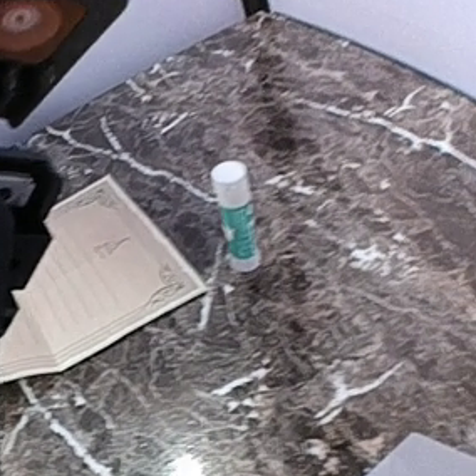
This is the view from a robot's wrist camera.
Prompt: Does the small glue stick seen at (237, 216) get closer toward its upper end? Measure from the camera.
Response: Yep.

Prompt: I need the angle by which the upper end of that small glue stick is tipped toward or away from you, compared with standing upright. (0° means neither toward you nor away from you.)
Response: 3 degrees away.

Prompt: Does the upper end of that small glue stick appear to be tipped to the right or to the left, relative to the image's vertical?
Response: Left.

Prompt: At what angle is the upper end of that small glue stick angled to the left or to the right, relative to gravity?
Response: 0 degrees.

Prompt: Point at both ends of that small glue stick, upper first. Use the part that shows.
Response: (227, 161) and (246, 272)

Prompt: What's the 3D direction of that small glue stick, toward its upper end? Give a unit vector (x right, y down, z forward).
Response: [-0.12, -0.74, -0.66]

